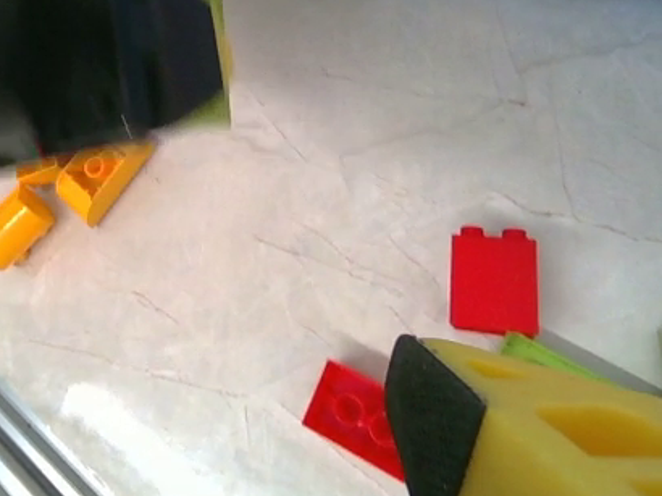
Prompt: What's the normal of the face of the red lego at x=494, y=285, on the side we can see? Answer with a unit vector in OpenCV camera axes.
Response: x=-0.21, y=-0.18, z=-0.96

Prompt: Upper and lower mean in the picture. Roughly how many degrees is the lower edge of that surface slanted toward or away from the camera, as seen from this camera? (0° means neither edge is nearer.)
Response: Toward the camera by 8°.

